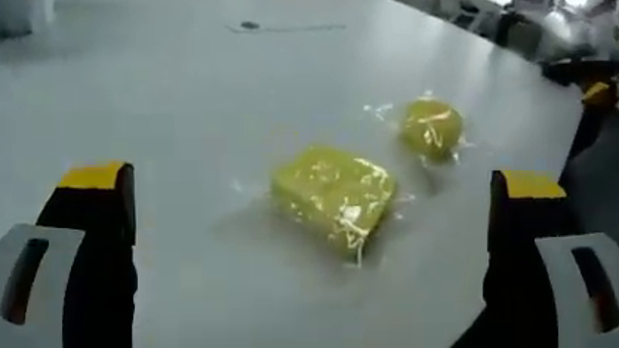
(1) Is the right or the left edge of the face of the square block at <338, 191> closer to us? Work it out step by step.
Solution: Normal (right, down, forward): (0.17, -0.63, -0.76)
Result: The left edge.
